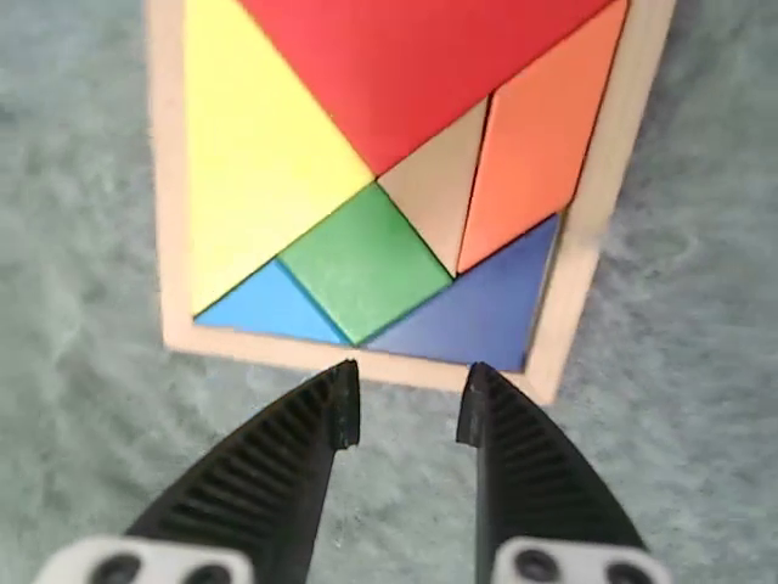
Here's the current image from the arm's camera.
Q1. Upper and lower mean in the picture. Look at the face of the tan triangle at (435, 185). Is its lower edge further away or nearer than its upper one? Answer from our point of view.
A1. further away

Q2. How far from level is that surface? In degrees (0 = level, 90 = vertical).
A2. 2°

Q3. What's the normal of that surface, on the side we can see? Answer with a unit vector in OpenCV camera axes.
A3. (-0.10, 0.40, -0.91)

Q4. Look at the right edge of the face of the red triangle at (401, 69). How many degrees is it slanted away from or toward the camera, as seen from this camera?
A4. toward by 6°

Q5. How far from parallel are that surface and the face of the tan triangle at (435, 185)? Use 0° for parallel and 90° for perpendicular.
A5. 2°

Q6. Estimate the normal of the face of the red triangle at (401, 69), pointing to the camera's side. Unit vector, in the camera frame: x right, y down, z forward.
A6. (-0.12, 0.37, -0.92)

